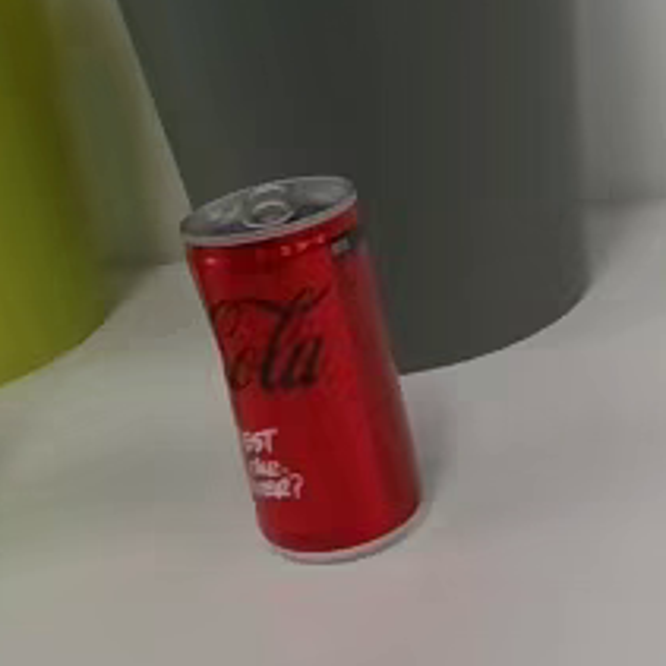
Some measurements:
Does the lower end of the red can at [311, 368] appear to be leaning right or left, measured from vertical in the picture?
Right.
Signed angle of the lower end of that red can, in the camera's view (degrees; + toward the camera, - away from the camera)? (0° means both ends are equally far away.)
-24
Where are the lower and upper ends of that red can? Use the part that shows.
[360, 553] and [262, 185]
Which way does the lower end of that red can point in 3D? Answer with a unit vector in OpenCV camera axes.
[0.23, 0.89, 0.38]
